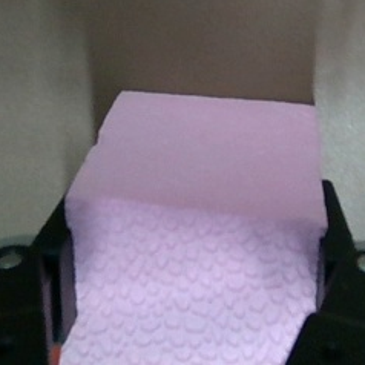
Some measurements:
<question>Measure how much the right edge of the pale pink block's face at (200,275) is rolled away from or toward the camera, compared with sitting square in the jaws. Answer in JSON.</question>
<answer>{"direction": "toward", "degrees": 2}</answer>
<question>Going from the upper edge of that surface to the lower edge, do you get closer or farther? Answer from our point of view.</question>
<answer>farther</answer>
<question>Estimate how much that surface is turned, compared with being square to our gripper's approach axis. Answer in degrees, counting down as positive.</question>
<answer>5</answer>
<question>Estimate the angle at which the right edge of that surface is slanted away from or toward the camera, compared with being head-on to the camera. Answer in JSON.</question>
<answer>{"direction": "toward", "degrees": 7}</answer>
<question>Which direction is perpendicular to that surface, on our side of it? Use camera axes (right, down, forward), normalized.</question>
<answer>(-0.13, 0.45, -0.88)</answer>
